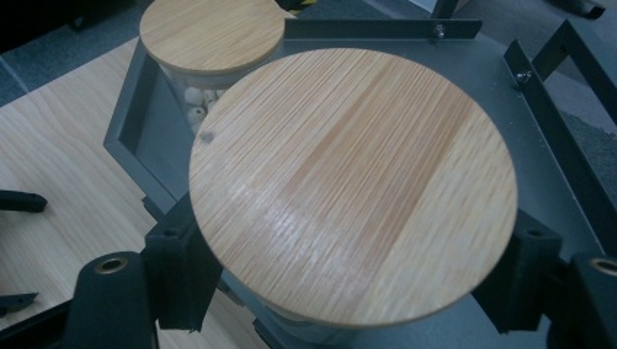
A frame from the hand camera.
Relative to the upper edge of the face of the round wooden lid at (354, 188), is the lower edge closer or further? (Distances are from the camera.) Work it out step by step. Normal (right, down, forward): (0.00, -0.53, -0.85)
Result: closer
